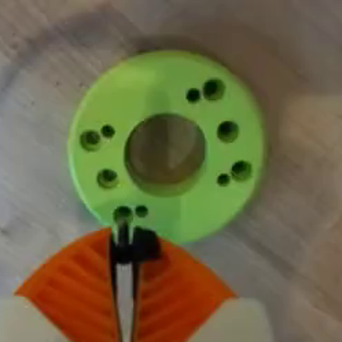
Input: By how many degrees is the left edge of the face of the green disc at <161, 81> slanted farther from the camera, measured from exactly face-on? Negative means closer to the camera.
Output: -2
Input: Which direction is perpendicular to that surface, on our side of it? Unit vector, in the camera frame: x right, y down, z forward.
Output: [0.05, 0.20, -0.98]
